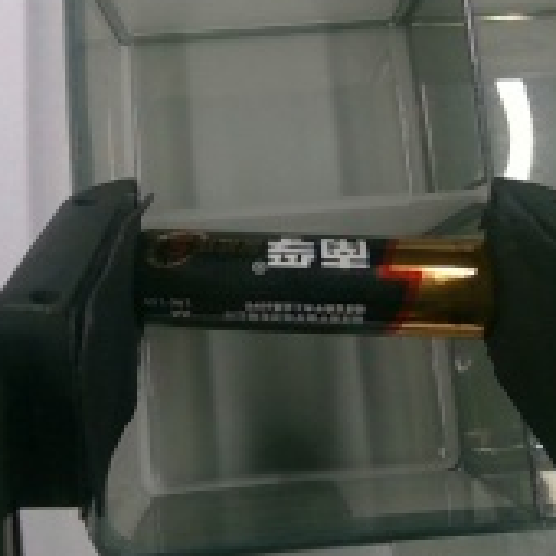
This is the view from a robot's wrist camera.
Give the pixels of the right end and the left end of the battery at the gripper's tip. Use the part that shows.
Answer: (492, 293) and (136, 277)
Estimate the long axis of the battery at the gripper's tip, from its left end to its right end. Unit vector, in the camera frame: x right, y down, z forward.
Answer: (1.00, 0.04, -0.03)
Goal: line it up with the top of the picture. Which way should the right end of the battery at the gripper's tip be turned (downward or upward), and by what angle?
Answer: Turn it 3 degrees up
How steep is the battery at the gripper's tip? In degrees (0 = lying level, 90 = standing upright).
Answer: 3 degrees
